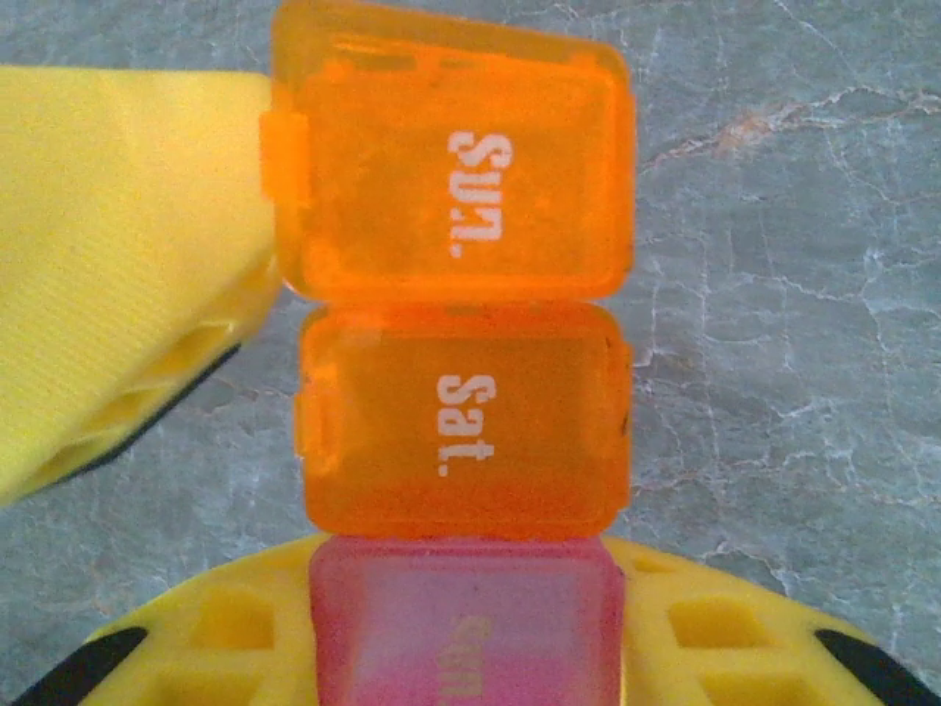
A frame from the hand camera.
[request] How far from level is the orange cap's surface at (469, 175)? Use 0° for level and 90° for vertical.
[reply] 27°
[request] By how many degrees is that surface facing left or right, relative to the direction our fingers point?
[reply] 0°
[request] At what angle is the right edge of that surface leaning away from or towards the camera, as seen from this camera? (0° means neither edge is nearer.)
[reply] 0°
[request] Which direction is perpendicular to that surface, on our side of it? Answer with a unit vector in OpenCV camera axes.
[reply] x=-0.01, y=0.09, z=-1.00
